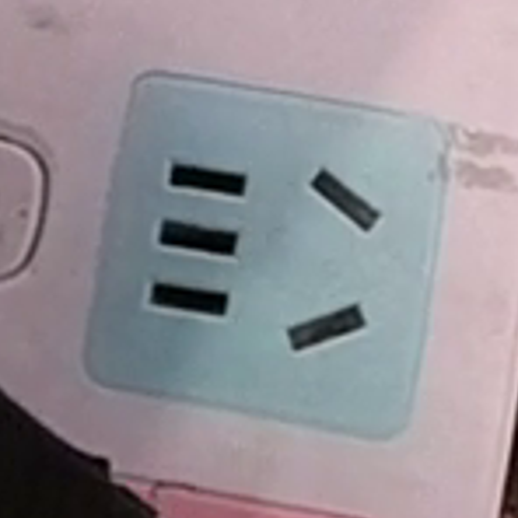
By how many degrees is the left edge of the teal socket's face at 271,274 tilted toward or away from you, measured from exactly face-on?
5° toward.

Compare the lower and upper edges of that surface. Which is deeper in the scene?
Upper.

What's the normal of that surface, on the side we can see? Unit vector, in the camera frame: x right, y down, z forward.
[0.07, -0.17, -0.98]

